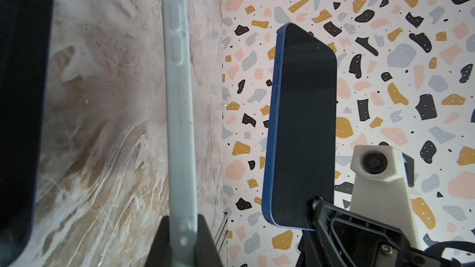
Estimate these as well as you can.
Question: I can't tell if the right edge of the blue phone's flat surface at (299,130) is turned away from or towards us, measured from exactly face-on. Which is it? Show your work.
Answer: Normal (right, down, forward): [0.65, -0.02, -0.76]
Result: Away.

